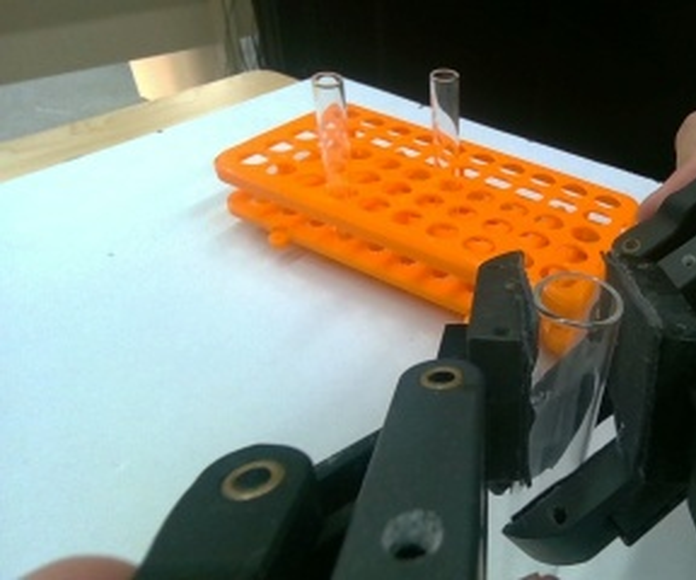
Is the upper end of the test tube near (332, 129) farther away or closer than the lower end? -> closer
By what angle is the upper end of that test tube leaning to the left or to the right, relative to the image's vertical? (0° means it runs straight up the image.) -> 5° to the left
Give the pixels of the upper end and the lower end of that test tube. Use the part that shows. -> (328, 73) and (337, 182)
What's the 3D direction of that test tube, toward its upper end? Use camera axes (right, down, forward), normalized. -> (-0.05, -0.62, -0.78)
